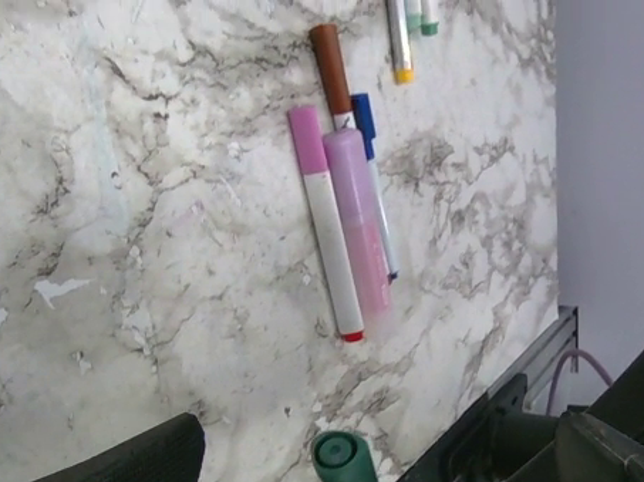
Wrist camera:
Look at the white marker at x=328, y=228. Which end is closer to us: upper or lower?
The upper end.

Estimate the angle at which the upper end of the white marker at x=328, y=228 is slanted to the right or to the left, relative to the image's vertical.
To the left by 13°.

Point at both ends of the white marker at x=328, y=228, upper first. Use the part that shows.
x=300, y=106 and x=354, y=341

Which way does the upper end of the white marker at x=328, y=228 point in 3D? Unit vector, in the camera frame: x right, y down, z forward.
x=-0.22, y=-0.94, z=-0.27

